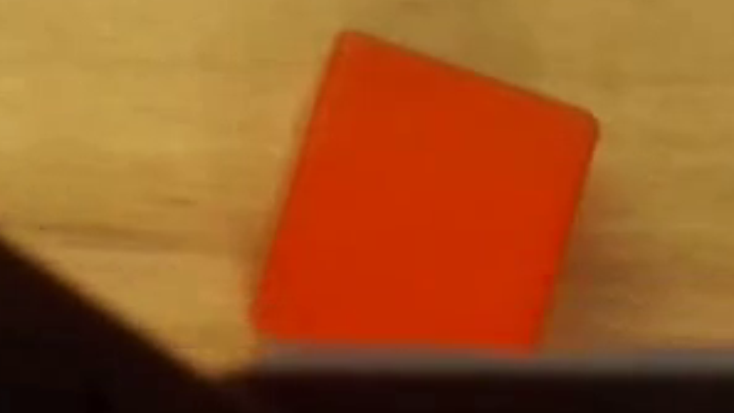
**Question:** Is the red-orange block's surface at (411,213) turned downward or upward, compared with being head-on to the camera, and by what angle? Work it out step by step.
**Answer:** Normal (right, down, forward): (0.05, -0.03, -1.00)
Result: 2 degrees upward

